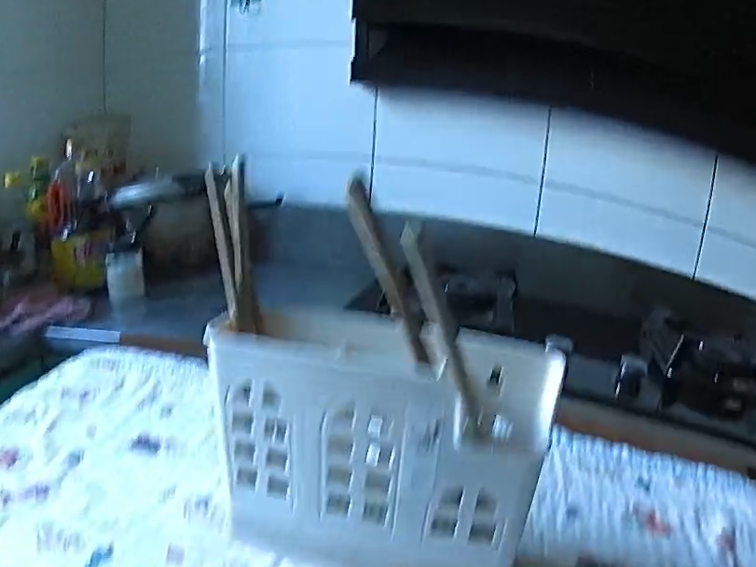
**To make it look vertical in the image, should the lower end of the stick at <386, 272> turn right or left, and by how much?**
turn it 22° left

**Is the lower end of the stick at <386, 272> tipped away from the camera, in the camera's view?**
yes

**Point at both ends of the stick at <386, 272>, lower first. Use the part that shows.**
<423, 367> and <346, 179>

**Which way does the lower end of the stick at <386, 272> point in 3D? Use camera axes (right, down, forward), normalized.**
[0.36, 0.90, 0.27]

